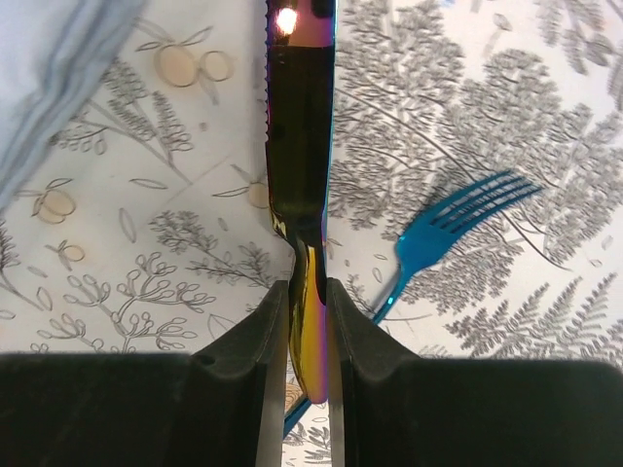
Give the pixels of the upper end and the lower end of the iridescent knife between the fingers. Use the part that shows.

[294, 0] and [310, 403]

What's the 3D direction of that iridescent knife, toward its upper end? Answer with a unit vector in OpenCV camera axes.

(-0.03, -0.87, -0.49)

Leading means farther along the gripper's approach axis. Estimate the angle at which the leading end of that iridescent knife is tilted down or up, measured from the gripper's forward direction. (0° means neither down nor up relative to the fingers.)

up by 70°

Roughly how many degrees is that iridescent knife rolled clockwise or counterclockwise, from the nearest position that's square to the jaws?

counterclockwise by 1°

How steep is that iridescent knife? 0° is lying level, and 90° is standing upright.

5°

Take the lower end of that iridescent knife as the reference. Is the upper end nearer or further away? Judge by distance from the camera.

nearer

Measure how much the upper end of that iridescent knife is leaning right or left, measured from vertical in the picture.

left by 2°

